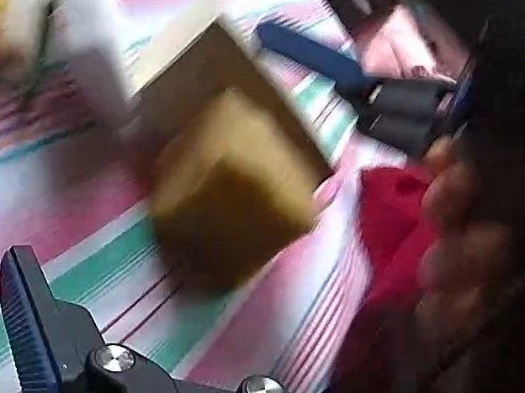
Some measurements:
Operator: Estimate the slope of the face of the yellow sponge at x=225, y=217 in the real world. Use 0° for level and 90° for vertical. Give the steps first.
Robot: Normal (right, down, forward): x=0.11, y=0.65, z=-0.75
Up: x=0.80, y=-0.38, z=-0.46
Result: 79 degrees
